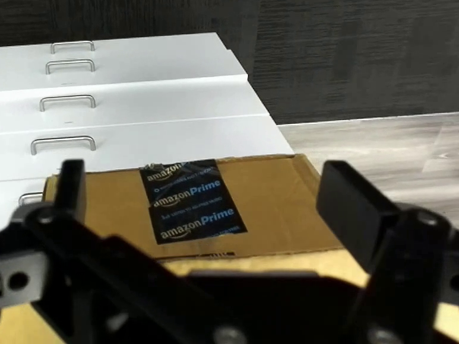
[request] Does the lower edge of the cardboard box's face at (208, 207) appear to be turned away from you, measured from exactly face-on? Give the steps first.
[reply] Normal (right, down, forward): x=0.08, y=-0.77, z=-0.63
Result: no
